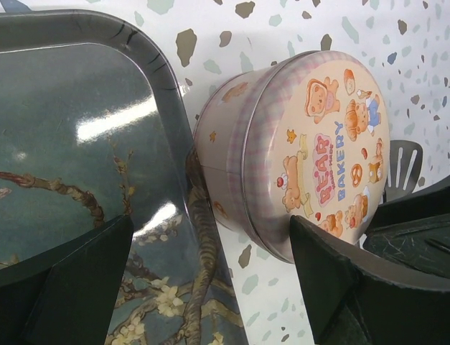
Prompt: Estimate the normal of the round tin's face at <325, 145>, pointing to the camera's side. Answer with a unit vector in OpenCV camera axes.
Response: [0.53, 0.10, -0.84]

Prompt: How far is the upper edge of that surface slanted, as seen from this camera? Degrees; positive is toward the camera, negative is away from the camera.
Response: 3

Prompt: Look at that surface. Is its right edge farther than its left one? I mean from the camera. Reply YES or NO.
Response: YES

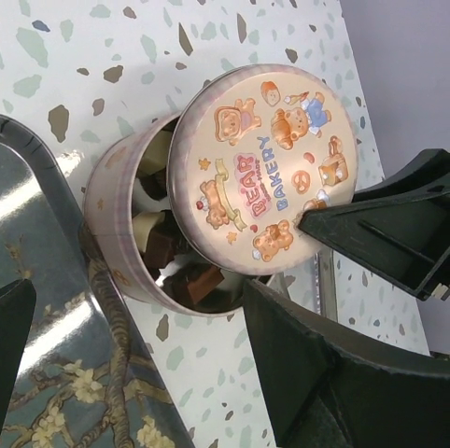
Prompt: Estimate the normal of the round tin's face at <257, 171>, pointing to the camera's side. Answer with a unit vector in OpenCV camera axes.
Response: [0.49, 0.14, -0.86]

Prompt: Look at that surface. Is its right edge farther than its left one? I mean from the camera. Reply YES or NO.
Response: YES

